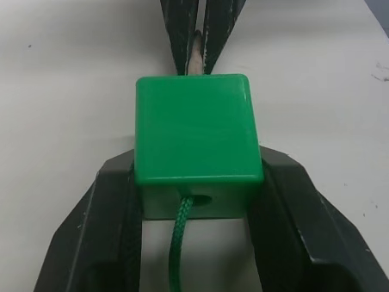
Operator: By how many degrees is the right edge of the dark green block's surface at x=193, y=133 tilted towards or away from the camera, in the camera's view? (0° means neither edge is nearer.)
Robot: Away by 2°.
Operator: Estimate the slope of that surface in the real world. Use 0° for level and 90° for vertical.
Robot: 3°.
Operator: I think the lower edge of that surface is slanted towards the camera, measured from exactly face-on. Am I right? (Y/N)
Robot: Y
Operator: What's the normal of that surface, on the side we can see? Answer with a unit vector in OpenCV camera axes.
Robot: x=0.04, y=-0.45, z=-0.89
